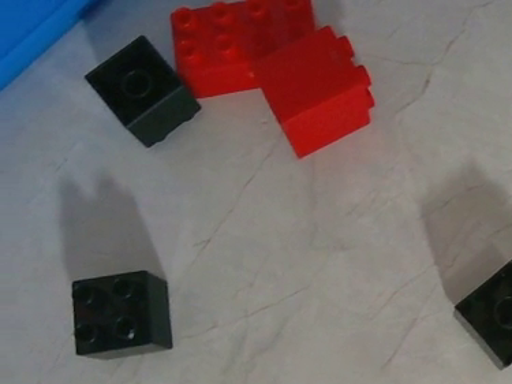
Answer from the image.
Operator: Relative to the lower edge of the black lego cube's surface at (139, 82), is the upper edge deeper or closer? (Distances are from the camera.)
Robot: deeper
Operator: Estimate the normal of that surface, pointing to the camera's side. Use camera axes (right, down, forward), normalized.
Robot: (-0.23, -0.36, -0.90)
